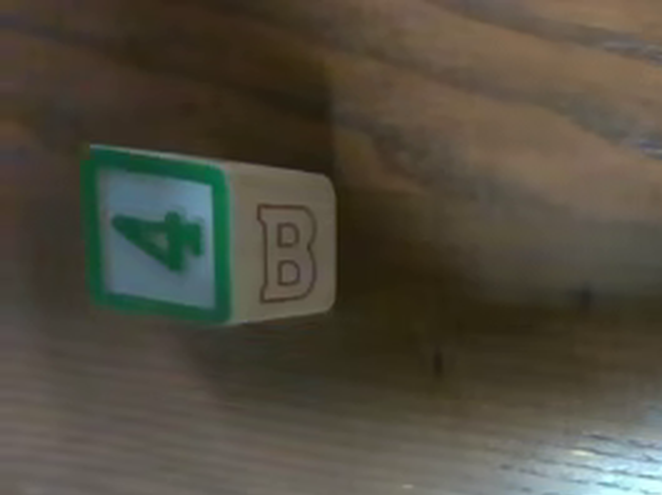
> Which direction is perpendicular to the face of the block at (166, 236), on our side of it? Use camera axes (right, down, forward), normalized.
(-0.58, 0.03, -0.82)
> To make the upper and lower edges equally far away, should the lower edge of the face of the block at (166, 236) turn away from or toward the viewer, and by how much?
turn it toward the viewer by 3 degrees
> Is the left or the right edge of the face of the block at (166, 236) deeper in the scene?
left
